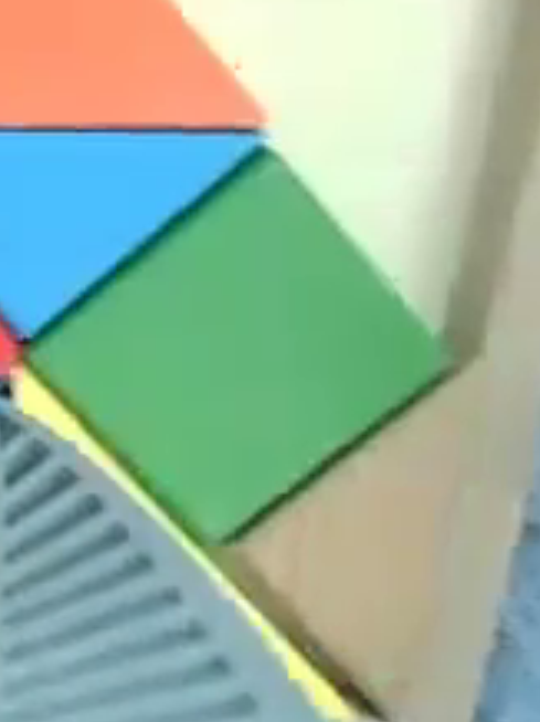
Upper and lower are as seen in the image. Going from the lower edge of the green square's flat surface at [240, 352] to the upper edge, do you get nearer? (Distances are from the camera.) Yes
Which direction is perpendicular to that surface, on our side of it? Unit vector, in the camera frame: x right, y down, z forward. x=0.36, y=0.38, z=-0.85
